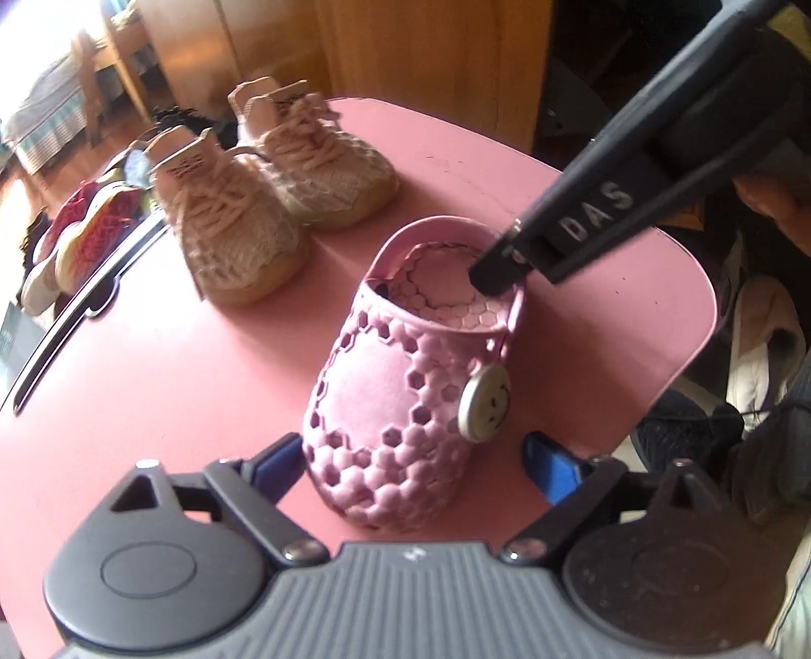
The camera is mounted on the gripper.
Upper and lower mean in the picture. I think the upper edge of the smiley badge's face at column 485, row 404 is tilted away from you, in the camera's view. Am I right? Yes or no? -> No.
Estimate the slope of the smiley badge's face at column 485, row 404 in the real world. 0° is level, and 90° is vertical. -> 57°.
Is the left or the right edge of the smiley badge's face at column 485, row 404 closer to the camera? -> Left.
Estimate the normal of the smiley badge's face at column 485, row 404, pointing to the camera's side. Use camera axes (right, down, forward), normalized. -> x=0.66, y=0.09, z=-0.75
